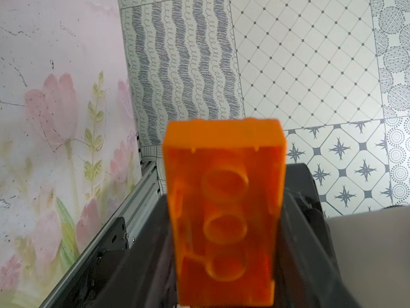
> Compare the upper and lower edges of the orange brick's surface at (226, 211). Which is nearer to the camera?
Upper
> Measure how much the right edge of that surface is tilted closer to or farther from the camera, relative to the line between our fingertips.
Farther by 2°
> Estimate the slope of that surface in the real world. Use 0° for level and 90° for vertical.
85°
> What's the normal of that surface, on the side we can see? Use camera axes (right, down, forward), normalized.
[-0.03, 0.55, -0.84]
